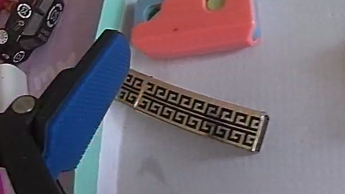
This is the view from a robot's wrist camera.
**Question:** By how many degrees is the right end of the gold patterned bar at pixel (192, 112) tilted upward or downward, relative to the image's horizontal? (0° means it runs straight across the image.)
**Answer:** Downward by 20°

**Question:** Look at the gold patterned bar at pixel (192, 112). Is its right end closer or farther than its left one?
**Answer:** Closer

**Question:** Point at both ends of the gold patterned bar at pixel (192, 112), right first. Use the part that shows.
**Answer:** (264, 135) and (122, 82)

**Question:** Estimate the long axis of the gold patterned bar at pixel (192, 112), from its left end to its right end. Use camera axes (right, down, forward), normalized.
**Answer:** (0.84, 0.32, -0.44)

